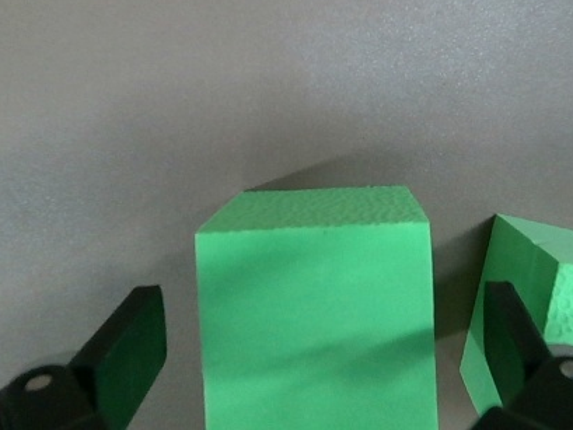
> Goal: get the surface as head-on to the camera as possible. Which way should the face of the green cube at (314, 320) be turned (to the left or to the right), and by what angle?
Turn it 4 deg right.
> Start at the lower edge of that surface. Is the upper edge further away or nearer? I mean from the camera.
Nearer.
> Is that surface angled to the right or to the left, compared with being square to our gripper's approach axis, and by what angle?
0 deg.
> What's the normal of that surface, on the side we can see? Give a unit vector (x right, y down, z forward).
x=-0.12, y=0.17, z=-0.98
